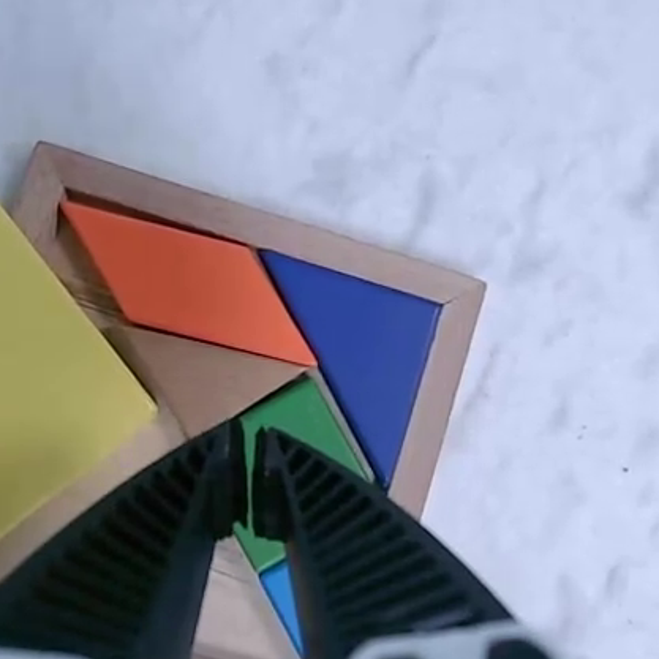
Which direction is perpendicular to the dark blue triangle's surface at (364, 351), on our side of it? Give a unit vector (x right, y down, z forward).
(0.13, -0.06, -0.99)
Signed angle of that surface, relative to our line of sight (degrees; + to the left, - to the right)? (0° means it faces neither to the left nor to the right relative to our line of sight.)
-10
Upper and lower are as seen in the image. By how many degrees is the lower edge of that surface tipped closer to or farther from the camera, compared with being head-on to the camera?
Closer by 1°.
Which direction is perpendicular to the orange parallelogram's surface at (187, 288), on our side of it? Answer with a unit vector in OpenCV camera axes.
(0.13, -0.05, -0.99)
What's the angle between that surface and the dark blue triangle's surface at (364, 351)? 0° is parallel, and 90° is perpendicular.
0°.
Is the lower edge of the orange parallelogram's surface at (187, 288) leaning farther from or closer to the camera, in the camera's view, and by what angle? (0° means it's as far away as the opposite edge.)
Closer by 6°.
